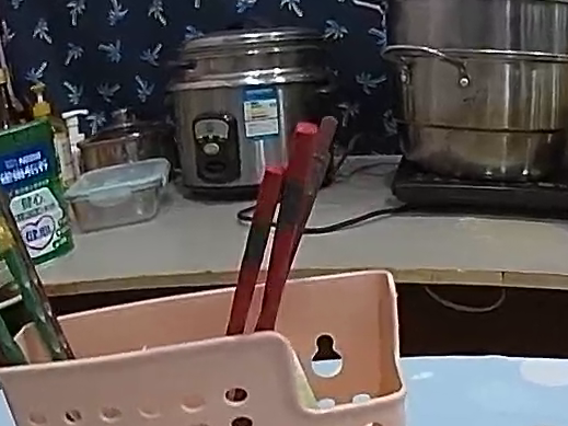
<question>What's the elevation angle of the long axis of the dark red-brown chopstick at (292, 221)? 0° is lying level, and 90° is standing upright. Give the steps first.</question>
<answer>Ends: lower (263, 331); upper (323, 113)
Axis, upper to lower (right, down, forward): x=-0.21, y=0.83, z=0.52
Up: x=-0.10, y=-0.97, z=-0.22
Result: 64°</answer>
